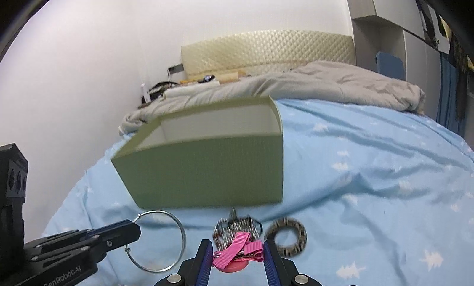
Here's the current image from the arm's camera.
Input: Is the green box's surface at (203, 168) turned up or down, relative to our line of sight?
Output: down
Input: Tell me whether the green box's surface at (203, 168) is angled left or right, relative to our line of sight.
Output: left
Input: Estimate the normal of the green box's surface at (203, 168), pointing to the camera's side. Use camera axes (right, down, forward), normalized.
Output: x=-0.10, y=0.41, z=-0.91
